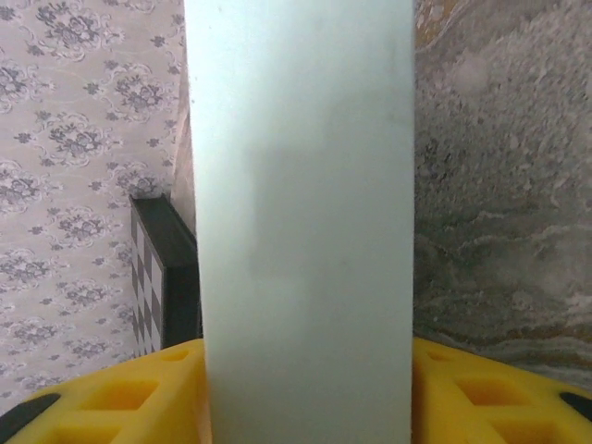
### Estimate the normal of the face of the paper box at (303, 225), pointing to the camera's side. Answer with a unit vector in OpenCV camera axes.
(-0.05, 0.12, -0.99)

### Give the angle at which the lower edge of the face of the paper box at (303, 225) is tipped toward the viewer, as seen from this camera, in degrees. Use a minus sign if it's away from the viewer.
-7

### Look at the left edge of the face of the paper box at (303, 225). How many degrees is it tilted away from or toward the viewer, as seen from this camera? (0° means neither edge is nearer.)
away from the viewer by 2°

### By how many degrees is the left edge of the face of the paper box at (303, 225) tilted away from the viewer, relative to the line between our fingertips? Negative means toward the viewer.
1

